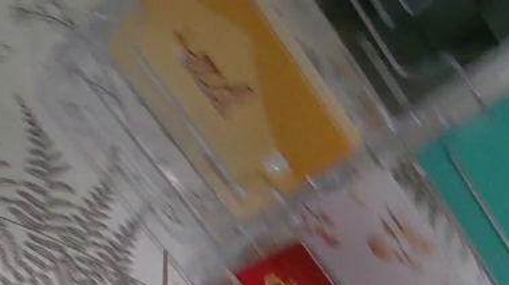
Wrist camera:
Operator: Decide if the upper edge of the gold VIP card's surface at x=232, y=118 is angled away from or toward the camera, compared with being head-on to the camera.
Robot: toward
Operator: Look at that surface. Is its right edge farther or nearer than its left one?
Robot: nearer
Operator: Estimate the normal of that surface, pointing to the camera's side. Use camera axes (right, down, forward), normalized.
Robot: [-0.18, 0.47, -0.87]
